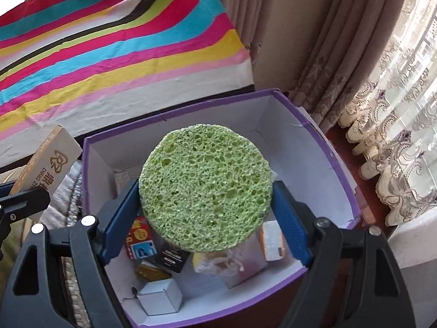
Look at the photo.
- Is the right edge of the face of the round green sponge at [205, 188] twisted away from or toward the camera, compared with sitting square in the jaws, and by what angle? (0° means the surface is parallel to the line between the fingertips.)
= 1 degree toward the camera
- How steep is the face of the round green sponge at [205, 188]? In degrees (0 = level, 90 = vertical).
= 8 degrees
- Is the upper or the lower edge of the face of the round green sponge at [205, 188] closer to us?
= The lower edge
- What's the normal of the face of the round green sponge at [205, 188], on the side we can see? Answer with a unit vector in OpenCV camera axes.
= [0.04, -0.33, -0.94]
